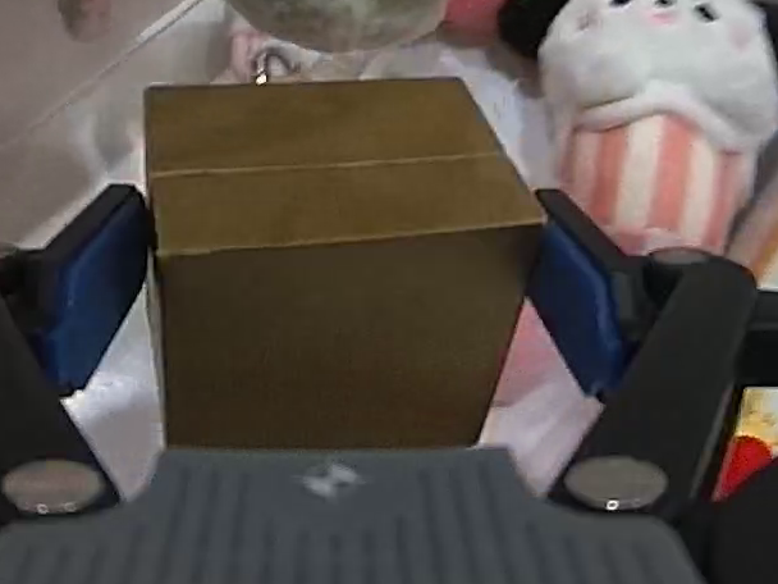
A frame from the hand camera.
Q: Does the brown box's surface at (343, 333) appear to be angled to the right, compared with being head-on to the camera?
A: Yep.
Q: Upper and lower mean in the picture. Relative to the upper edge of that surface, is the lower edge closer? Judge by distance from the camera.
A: Nope.
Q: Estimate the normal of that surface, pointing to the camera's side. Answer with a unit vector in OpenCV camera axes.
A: [0.20, 0.67, -0.71]
